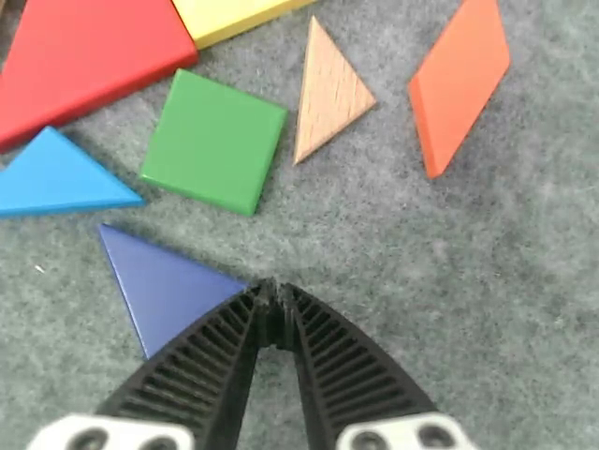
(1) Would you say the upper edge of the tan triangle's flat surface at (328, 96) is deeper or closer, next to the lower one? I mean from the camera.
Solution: deeper
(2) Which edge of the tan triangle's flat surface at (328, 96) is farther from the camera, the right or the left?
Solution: right
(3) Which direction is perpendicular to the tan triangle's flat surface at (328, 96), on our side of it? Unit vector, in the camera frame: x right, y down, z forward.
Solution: [0.14, -0.09, -0.99]
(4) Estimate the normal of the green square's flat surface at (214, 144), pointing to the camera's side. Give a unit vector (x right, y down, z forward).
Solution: [0.16, -0.05, -0.99]
